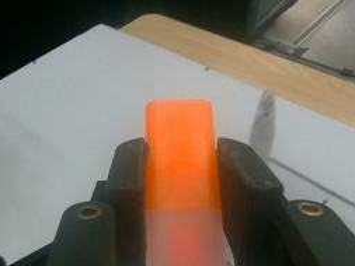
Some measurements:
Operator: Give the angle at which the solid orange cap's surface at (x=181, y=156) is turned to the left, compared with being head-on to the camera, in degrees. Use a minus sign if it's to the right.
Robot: -4
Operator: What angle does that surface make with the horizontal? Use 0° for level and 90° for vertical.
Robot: 15 deg
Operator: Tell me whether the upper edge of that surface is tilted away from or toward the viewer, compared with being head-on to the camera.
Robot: away from the viewer
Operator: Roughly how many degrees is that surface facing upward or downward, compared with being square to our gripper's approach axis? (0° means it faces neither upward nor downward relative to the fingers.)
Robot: 42 deg upward
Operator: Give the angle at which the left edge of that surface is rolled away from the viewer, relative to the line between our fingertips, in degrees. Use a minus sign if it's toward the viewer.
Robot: 1
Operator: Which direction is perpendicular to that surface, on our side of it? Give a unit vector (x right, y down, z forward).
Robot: x=0.05, y=-0.51, z=-0.86
